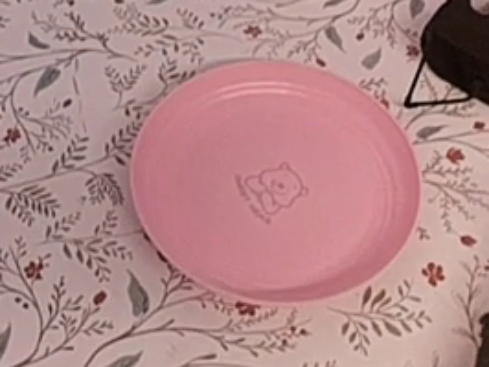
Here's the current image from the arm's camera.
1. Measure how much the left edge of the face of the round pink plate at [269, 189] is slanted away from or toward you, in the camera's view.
Toward by 7 deg.
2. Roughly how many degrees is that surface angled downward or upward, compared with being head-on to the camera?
Up by 30 deg.
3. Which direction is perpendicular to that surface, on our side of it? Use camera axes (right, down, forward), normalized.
x=0.08, y=-0.50, z=-0.86
